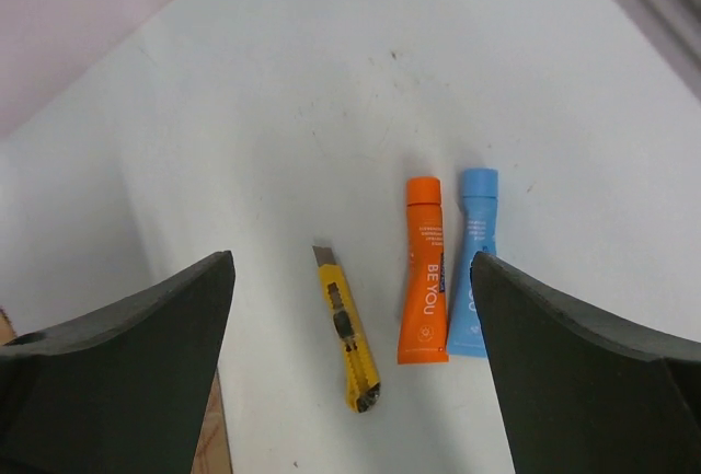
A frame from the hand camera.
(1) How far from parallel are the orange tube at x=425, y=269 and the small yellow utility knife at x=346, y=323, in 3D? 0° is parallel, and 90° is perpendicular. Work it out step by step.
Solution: Ends: upper x=426, y=177; lower x=423, y=365
Axis, lower to upper (right, down, forward): x=0.04, y=-1.00, z=0.07
Other ends: upper x=321, y=244; lower x=373, y=408
Other axis, lower to upper: x=-0.31, y=-0.90, z=0.30
Result: 25 deg
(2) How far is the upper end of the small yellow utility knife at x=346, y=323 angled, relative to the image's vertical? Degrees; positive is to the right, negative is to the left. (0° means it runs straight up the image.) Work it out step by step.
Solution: Ends: upper x=321, y=244; lower x=373, y=408
Result: -18
